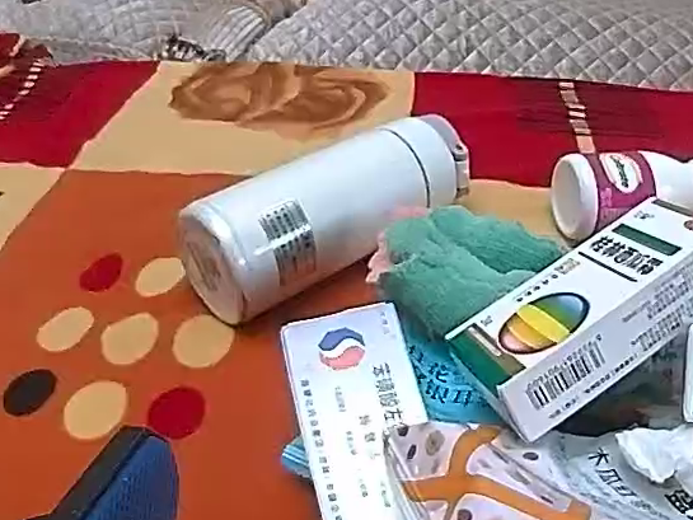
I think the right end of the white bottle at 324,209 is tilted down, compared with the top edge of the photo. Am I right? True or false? false
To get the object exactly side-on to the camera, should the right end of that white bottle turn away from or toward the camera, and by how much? turn it toward the camera by 33°
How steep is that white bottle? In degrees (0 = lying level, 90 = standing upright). 2°
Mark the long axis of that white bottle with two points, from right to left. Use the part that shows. 458,134 and 192,287
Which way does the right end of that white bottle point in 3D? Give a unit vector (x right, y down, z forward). (0.72, -0.46, 0.52)
